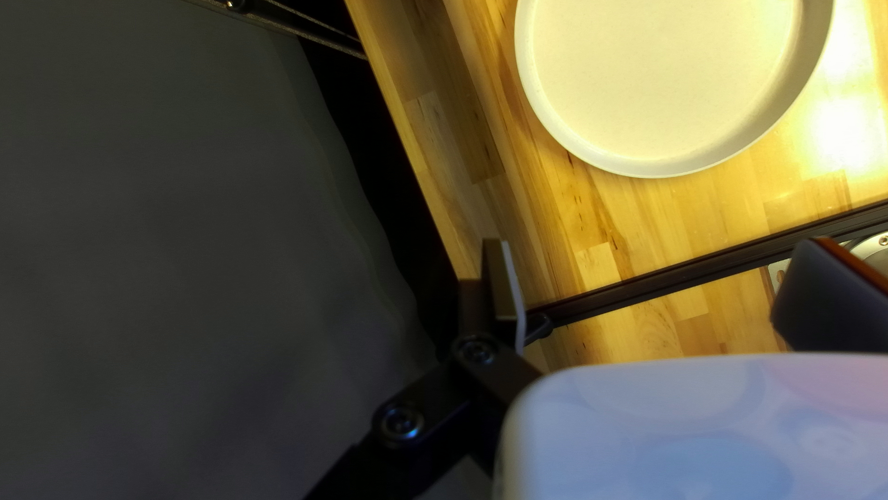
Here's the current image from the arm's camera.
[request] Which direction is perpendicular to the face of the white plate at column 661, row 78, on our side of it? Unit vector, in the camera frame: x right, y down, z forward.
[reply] [-0.14, 0.25, -0.96]
